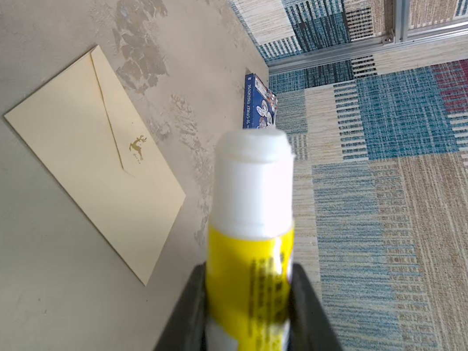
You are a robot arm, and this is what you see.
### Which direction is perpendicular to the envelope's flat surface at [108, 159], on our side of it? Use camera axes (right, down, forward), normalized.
(0.90, -0.05, -0.43)

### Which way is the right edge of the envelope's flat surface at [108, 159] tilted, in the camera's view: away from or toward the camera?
away from the camera

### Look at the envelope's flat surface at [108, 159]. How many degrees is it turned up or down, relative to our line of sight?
up by 3 degrees

